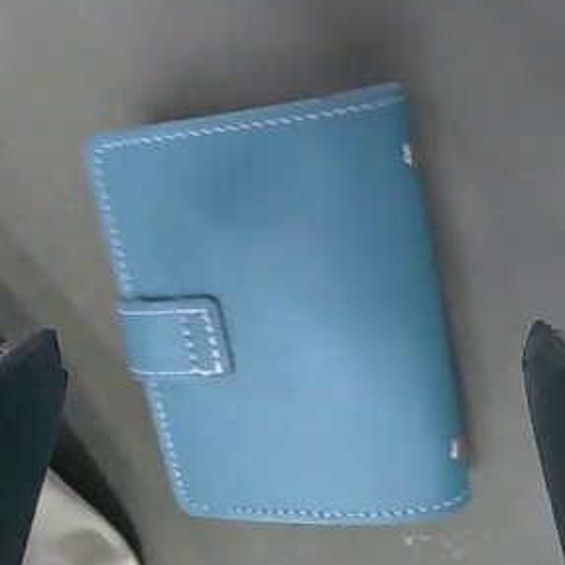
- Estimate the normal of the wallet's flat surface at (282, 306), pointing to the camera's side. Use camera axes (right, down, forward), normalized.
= [-0.29, 0.34, -0.90]
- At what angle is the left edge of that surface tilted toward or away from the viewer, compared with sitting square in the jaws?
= away by 15 degrees
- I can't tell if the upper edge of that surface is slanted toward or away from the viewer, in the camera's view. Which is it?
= toward
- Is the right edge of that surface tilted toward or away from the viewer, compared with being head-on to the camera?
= toward
